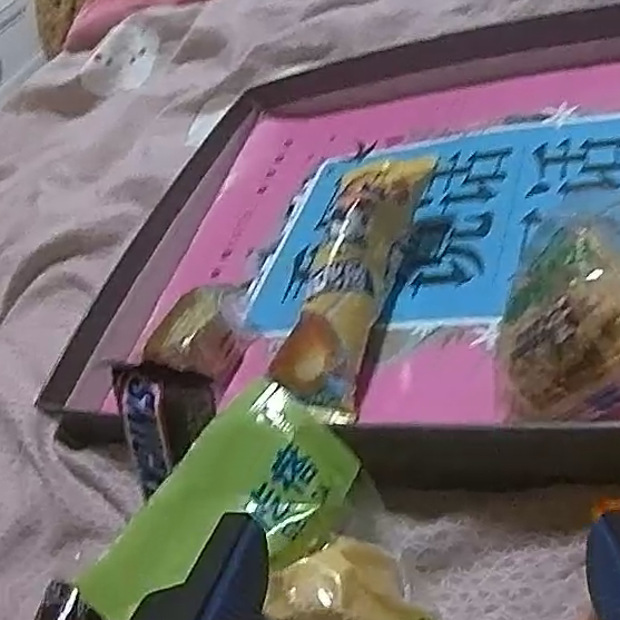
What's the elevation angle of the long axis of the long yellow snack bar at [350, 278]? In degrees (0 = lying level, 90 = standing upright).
8°
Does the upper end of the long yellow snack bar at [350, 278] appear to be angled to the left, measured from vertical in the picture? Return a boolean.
false
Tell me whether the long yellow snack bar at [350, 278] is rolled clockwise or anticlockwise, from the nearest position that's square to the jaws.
clockwise
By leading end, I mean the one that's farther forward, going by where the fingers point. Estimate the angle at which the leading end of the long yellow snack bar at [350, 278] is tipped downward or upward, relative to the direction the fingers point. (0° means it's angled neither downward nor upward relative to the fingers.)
51° upward
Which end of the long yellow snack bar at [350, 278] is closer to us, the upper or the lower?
the lower end
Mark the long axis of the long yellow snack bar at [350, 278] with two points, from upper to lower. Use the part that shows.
[394, 144] and [308, 413]
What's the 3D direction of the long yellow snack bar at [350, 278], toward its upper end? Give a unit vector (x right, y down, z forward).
[0.29, -0.87, 0.40]
